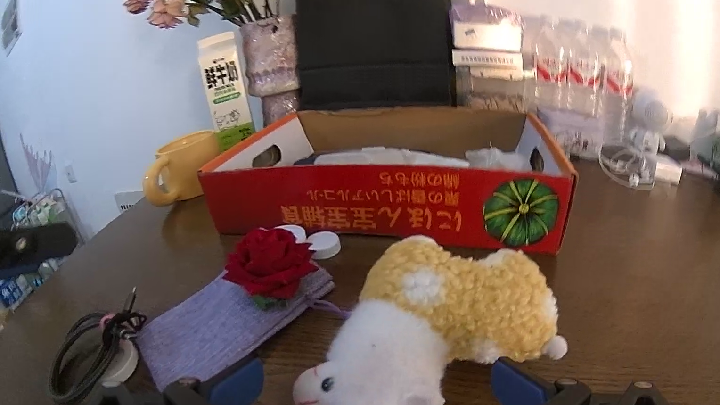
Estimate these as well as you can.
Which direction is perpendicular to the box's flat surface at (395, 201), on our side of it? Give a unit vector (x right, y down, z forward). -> (-0.27, 0.49, -0.83)
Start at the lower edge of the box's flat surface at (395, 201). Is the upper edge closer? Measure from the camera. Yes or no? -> yes
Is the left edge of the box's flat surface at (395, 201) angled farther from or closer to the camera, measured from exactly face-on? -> farther
